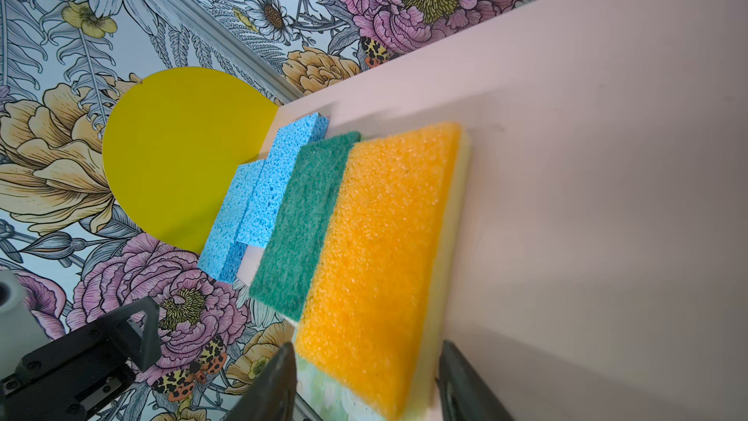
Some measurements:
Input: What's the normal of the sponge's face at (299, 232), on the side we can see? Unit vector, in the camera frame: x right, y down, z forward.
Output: x=-0.63, y=-0.35, z=-0.69
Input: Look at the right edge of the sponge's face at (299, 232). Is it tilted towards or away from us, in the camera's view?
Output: Towards.
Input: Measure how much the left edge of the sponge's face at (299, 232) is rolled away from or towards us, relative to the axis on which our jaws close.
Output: Away by 41°.
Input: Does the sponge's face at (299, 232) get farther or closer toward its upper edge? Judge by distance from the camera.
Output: Farther.
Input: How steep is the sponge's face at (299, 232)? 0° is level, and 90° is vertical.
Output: 1°.
